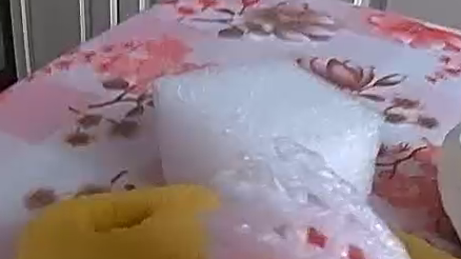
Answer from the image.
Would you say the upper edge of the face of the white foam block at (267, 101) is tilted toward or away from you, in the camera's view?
away
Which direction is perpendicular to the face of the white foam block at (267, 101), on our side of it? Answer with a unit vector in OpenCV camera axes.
x=0.06, y=-0.86, z=-0.51
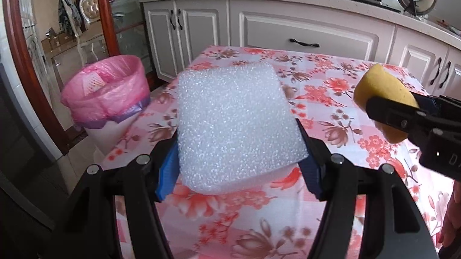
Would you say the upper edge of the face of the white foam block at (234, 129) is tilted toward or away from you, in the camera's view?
away
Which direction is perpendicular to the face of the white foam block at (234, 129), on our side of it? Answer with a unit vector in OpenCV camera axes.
x=0.02, y=-0.40, z=-0.92
